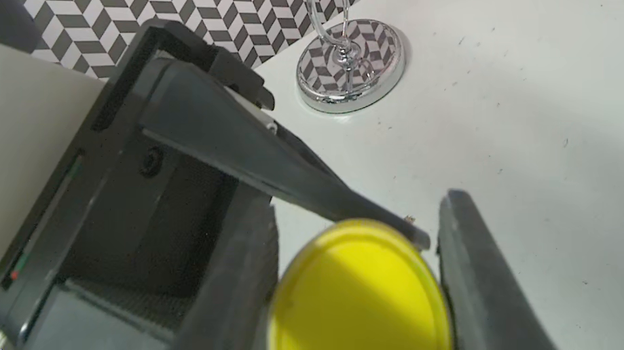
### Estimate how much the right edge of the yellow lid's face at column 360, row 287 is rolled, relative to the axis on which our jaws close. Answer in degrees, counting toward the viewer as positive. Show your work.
Normal (right, down, forward): [-0.05, -0.02, -1.00]
Line between the fingertips: [1.00, 0.02, -0.04]
Result: 1

